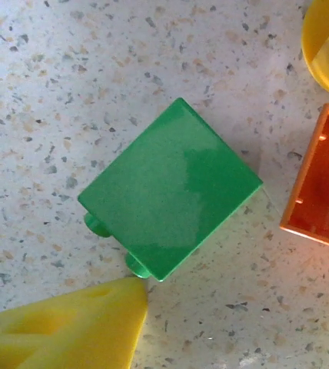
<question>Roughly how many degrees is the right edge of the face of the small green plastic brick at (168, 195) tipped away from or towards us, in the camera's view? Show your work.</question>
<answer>Normal (right, down, forward): x=-0.25, y=0.03, z=-0.97
Result: 14° towards us</answer>
